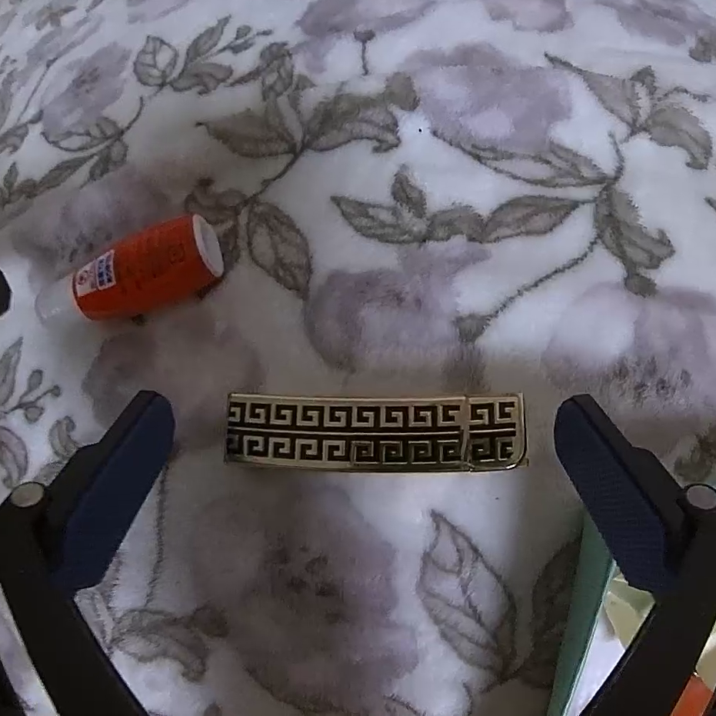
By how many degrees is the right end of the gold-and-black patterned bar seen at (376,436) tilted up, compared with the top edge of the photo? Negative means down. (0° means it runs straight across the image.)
-1
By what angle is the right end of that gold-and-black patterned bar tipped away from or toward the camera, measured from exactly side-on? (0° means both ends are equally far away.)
7° toward
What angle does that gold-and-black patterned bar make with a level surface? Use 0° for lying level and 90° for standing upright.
0°
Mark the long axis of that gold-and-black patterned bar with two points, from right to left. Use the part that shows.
(525,433) and (226,427)
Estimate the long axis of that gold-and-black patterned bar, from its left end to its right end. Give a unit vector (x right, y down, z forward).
[0.99, 0.01, -0.14]
